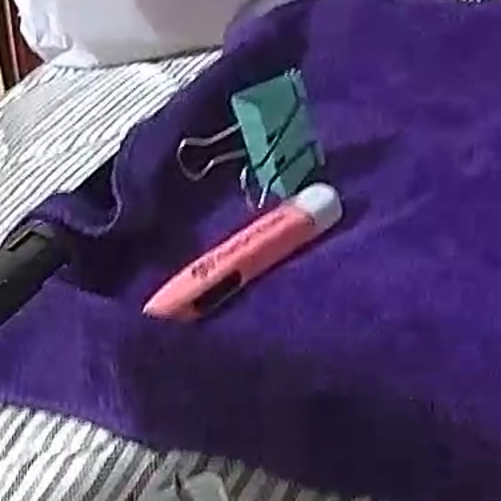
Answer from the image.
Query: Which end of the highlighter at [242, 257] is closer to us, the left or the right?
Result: the left end
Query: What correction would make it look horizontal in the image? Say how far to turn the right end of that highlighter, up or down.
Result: turn it 33 degrees down
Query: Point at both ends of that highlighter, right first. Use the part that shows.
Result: [338, 198] and [148, 320]
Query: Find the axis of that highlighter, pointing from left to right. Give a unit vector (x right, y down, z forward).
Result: (0.82, -0.50, 0.27)
